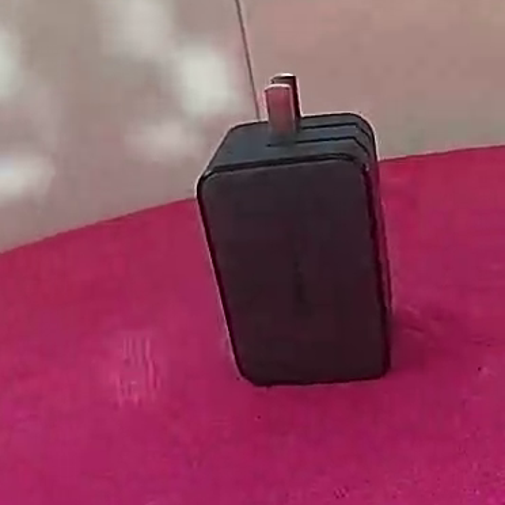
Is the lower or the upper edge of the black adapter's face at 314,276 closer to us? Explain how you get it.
Normal (right, down, forward): [-0.13, 0.42, -0.90]
Result: Upper.

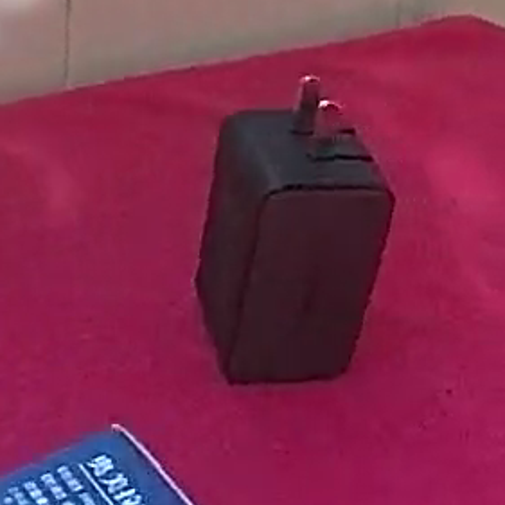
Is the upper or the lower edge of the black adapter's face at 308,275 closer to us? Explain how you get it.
Normal (right, down, forward): [0.30, 0.59, -0.75]
Result: Upper.

